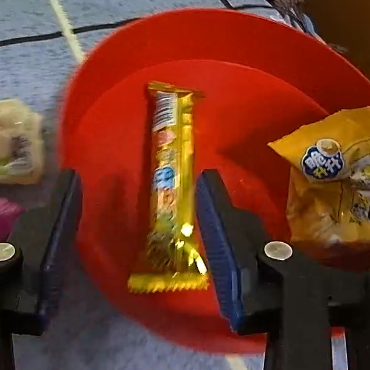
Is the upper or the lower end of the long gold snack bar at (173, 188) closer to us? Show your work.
Ends: upper (173, 82); lower (171, 293)
Axis, lower to upper (right, down, forward): (-0.02, -0.89, 0.45)
Result: Lower.

